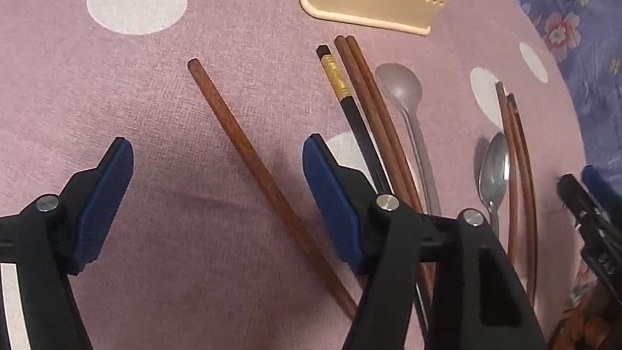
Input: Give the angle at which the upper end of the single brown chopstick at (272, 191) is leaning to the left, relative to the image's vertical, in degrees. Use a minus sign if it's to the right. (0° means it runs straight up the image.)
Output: 33
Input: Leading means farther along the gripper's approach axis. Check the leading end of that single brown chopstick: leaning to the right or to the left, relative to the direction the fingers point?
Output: left
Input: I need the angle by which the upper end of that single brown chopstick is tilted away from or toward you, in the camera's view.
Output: 2° away
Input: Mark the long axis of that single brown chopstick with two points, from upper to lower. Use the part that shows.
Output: (189, 60) and (356, 317)
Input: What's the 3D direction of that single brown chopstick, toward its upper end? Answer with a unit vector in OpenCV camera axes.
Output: x=-0.56, y=-0.83, z=0.01
